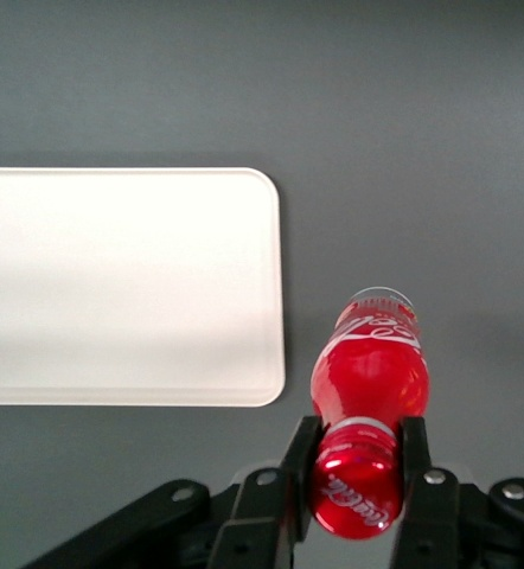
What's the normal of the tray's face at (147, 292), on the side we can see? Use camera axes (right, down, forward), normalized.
x=-0.25, y=0.14, z=-0.96
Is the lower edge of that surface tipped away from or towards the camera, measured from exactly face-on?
Away from the camera
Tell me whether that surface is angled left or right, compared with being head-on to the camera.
Left
